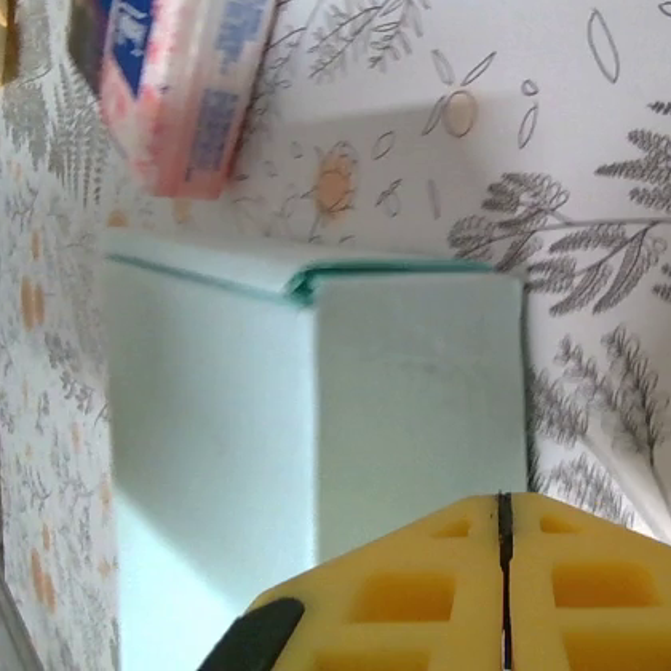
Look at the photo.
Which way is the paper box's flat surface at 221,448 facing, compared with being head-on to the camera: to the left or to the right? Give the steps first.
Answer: Normal (right, down, forward): x=-0.84, y=0.11, z=-0.53
Result: to the left
